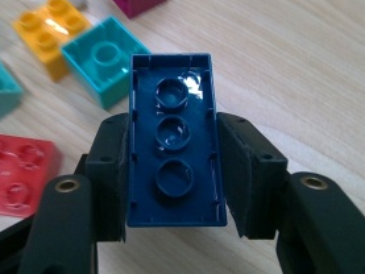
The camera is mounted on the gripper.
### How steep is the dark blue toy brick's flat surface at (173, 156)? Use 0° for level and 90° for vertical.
2°.

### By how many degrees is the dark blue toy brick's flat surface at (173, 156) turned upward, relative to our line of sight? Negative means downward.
16

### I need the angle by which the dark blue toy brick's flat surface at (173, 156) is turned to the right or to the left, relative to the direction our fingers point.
1° left.

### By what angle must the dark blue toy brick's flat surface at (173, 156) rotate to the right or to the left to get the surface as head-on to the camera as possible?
Turn it 5° left.

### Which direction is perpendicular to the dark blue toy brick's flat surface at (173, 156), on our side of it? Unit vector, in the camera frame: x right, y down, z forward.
x=0.11, y=-0.34, z=-0.94

